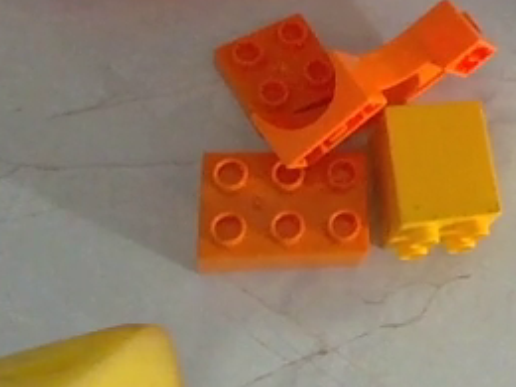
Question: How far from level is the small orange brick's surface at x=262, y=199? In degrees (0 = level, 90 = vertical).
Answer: 1°

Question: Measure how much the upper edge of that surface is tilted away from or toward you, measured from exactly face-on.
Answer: away from me by 16°

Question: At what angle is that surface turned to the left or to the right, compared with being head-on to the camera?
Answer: to the right by 3°

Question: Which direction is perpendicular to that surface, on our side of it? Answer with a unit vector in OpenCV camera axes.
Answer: [0.05, -0.29, -0.96]

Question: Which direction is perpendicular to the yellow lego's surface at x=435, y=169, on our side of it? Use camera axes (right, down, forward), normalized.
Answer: [0.03, -0.28, -0.96]

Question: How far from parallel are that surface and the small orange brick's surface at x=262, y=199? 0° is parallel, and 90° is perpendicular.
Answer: 1°

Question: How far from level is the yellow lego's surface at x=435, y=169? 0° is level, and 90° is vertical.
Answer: 0°

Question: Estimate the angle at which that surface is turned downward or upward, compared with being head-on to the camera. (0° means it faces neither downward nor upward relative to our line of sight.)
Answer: upward by 19°

